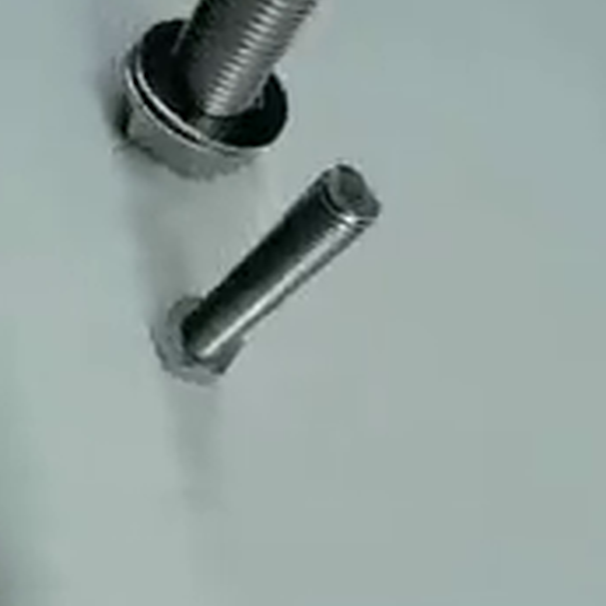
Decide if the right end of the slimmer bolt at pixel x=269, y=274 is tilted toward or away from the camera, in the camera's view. Toward.
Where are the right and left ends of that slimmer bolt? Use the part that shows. x=366, y=180 and x=169, y=366
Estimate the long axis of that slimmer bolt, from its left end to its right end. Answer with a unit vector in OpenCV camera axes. x=0.52, y=-0.41, z=-0.75
